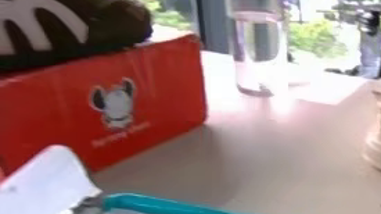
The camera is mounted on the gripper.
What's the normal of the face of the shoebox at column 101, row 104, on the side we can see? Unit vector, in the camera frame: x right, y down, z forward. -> [0.70, 0.15, -0.69]
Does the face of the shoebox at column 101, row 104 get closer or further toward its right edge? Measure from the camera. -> Further.
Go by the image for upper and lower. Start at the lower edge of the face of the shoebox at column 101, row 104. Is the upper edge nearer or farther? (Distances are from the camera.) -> Nearer.
